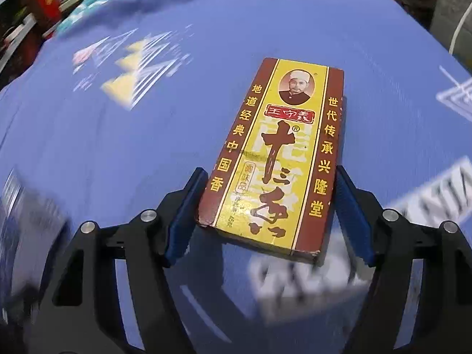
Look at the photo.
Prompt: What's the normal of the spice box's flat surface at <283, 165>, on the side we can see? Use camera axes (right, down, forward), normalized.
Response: (-0.19, -0.39, -0.90)

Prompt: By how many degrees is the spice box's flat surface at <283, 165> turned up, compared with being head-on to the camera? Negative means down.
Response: 26

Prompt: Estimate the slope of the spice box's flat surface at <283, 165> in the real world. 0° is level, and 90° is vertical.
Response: 1 degree.

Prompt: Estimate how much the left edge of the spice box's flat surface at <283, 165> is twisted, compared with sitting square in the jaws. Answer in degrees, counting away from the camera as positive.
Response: 4

